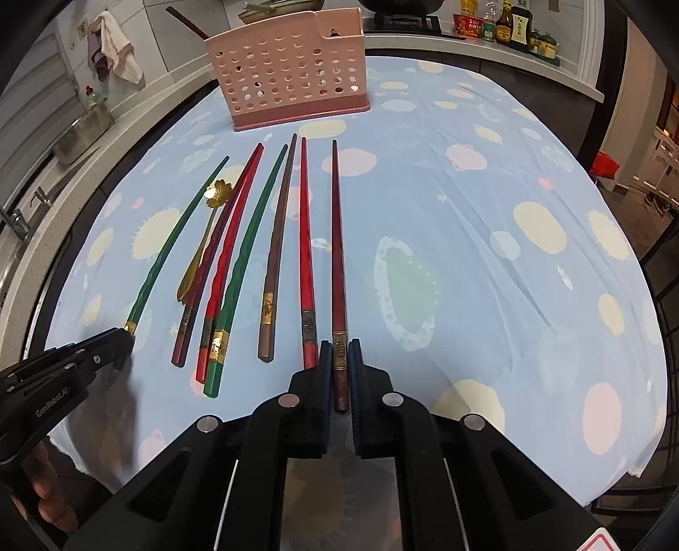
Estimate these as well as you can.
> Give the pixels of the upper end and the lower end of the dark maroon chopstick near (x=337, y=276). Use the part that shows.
(x=334, y=140) and (x=341, y=413)
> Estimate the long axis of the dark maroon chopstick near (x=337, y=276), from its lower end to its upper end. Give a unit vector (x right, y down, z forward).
(-0.03, -0.83, 0.55)
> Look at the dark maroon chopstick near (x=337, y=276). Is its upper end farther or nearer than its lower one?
Farther.
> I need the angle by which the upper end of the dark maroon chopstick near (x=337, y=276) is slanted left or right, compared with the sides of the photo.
2° left.
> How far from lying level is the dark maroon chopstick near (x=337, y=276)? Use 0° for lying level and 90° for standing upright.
1°.
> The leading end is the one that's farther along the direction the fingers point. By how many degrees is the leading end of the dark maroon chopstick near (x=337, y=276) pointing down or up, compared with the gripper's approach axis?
44° up.
